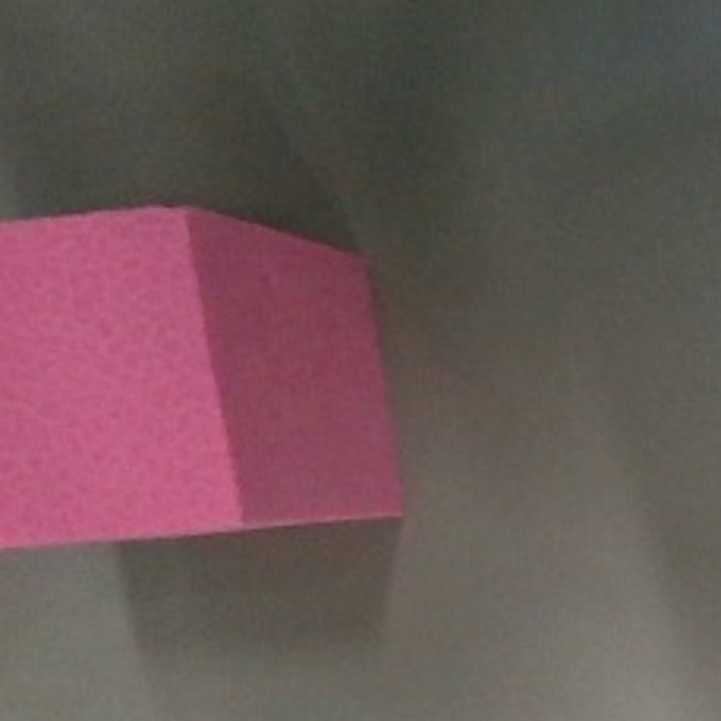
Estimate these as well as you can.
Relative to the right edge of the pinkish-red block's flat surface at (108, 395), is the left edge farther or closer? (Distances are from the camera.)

Farther

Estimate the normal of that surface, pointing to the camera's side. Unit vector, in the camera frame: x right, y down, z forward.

x=-0.51, y=-0.05, z=-0.86

